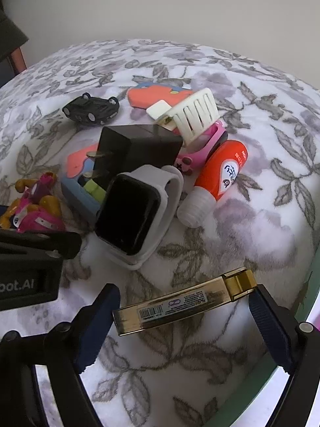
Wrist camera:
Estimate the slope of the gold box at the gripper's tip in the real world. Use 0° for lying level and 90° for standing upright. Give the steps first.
Ends: left x=114, y=323; right x=254, y=277
Axis, right to left (right, down, forward): x=-0.96, y=0.29, z=-0.03
Up: x=-0.10, y=-0.45, z=-0.89
Result: 1°
